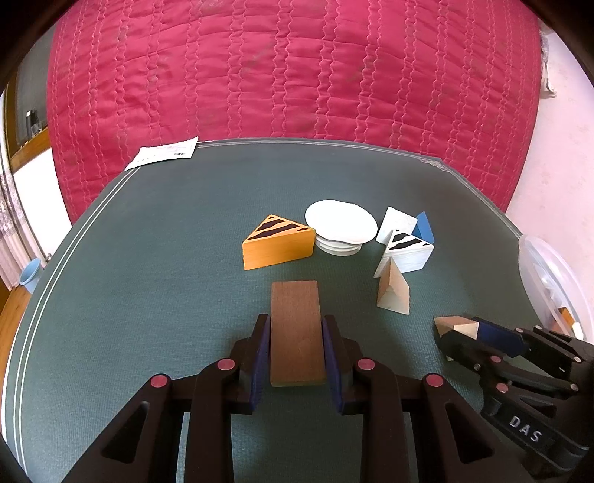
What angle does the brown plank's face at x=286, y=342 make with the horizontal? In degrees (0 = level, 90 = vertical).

7 degrees

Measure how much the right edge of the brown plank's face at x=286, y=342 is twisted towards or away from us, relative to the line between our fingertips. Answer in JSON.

{"direction": "away", "degrees": 1}

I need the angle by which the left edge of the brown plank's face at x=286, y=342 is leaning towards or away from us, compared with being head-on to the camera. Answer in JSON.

{"direction": "none", "degrees": 0}

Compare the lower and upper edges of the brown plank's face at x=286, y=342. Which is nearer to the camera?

Lower

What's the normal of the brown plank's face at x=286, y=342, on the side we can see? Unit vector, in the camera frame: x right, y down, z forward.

x=0.04, y=-0.68, z=-0.74

